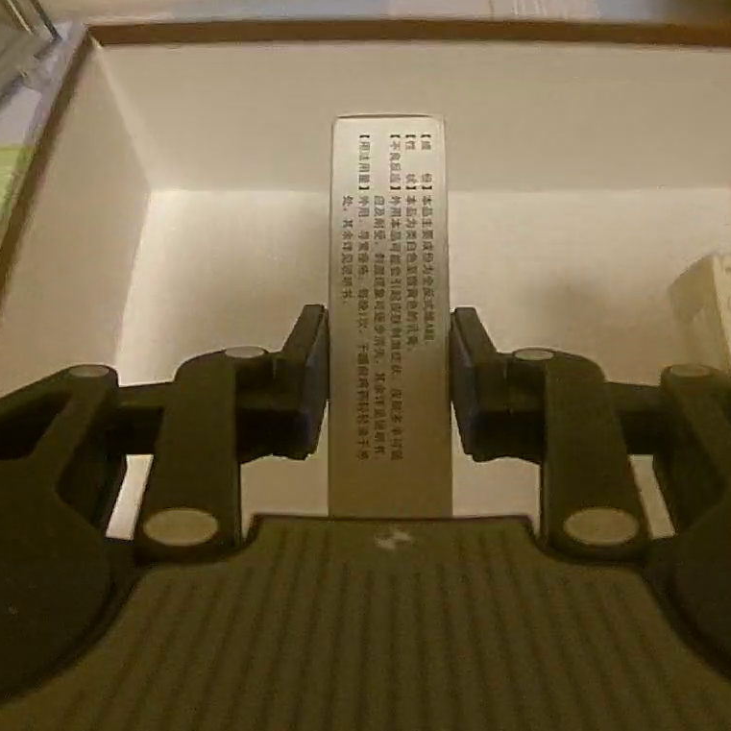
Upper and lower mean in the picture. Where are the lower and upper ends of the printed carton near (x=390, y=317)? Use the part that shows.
(x=388, y=517) and (x=392, y=115)
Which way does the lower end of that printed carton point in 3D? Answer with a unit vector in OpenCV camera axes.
(-0.02, 1.00, -0.02)
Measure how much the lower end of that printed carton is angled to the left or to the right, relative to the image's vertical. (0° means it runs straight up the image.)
1 degree left
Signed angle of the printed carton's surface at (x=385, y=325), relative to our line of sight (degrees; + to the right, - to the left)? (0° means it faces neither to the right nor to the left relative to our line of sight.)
4
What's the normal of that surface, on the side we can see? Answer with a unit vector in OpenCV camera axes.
(0.04, -0.02, -1.00)
